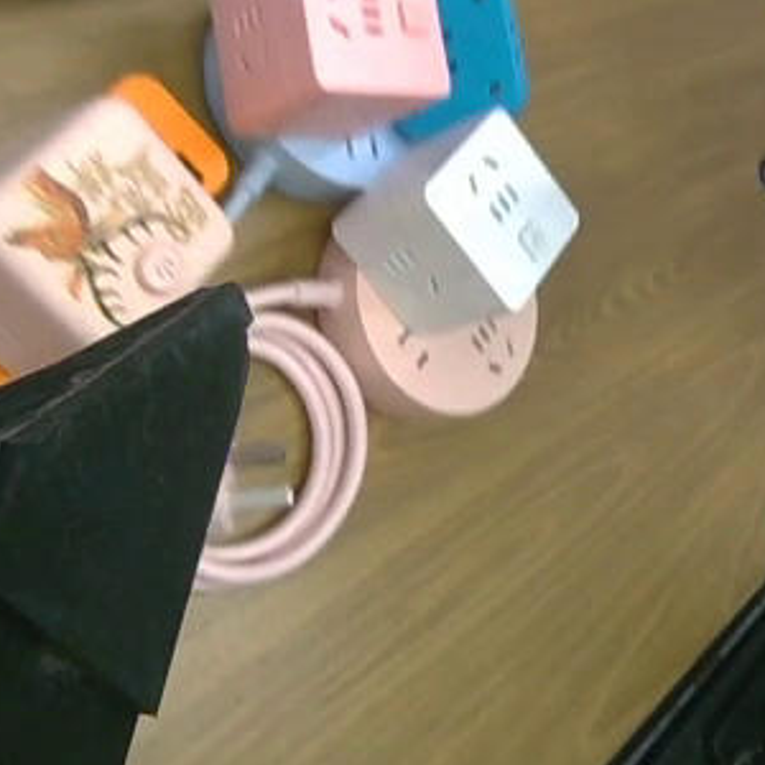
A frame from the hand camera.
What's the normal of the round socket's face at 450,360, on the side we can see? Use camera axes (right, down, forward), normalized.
[0.59, -0.11, -0.80]

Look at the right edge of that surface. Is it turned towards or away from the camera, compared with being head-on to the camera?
Away from the camera

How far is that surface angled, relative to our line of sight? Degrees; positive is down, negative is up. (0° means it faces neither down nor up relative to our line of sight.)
-9

